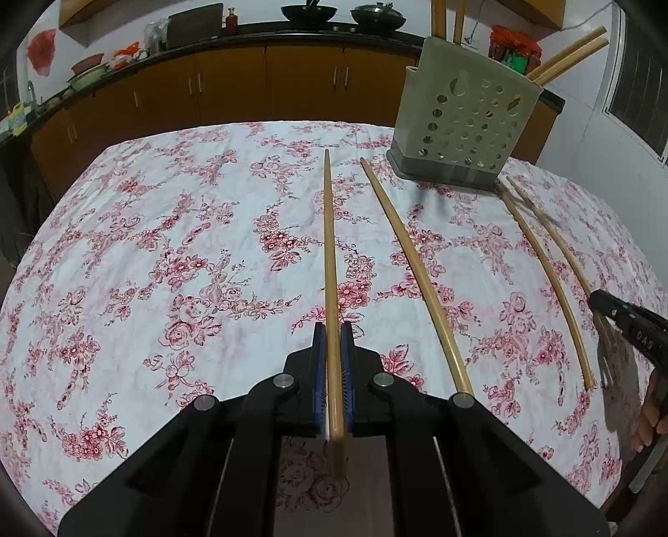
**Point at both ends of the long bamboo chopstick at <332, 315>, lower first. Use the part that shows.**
<338, 477> and <326, 149>

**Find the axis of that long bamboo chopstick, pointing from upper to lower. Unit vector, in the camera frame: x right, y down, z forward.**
[0.04, 0.76, -0.65]

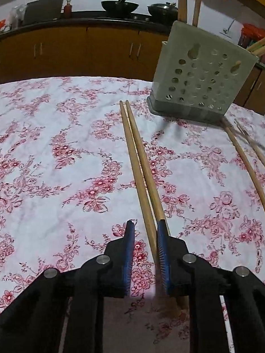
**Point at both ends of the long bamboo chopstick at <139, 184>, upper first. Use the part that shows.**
<121, 100> and <159, 267>

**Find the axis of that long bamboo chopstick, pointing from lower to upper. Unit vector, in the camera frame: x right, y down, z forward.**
[-0.16, -0.78, 0.60]

